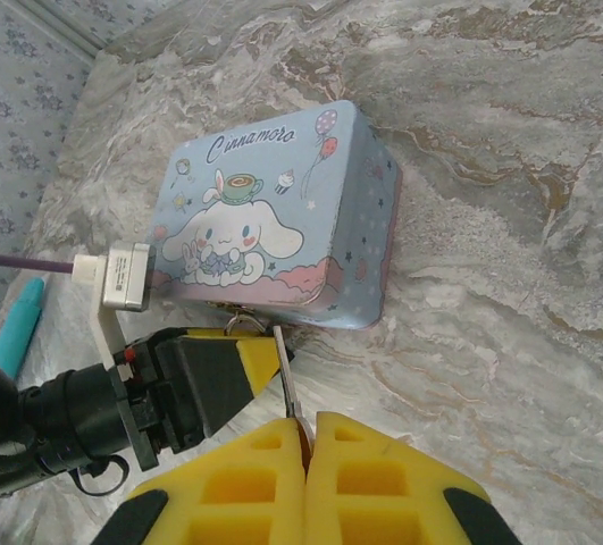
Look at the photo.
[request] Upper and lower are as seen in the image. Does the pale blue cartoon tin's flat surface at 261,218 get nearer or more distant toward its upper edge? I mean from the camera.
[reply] More distant.
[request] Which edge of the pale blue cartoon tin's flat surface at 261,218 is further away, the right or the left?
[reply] The left edge.
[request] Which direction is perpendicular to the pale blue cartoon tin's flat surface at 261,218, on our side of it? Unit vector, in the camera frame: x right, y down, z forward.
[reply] [-0.57, -0.30, -0.77]
